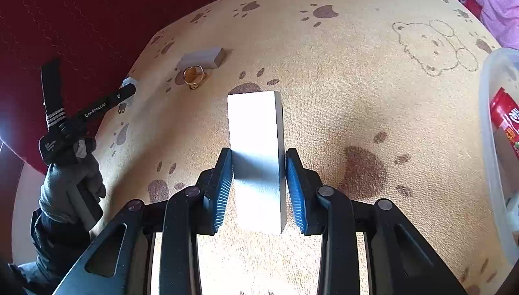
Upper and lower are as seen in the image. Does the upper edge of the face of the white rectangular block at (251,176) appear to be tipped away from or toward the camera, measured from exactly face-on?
Toward the camera

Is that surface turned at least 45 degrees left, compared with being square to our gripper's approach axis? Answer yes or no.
No

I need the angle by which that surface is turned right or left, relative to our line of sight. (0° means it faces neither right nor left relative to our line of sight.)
23 degrees left

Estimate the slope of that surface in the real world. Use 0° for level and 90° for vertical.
34 degrees

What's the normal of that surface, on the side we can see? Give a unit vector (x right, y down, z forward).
(-0.34, 0.18, -0.92)

